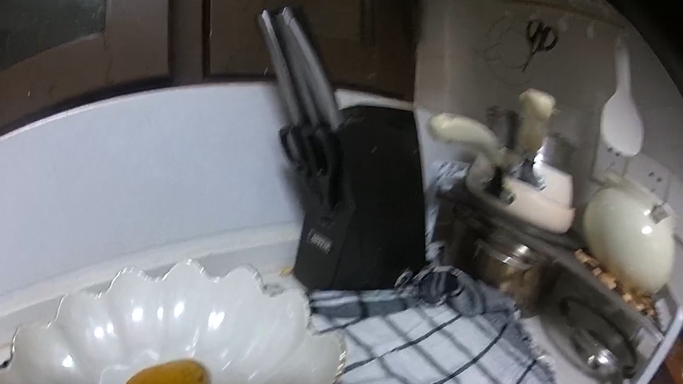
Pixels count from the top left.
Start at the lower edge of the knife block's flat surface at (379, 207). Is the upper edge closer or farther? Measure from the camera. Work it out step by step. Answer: Normal (right, down, forward): x=0.55, y=0.25, z=-0.80
Result: Closer.
